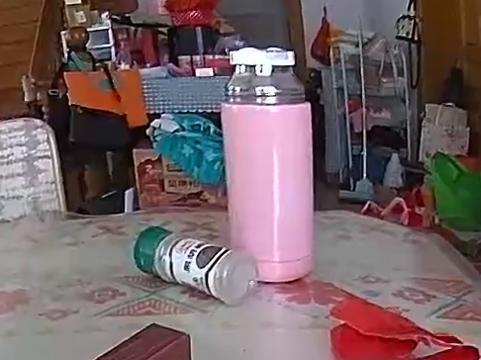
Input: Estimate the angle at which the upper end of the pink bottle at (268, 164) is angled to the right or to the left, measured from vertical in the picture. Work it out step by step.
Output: Ends: upper (254, 46); lower (276, 283)
Result: 5 deg to the left
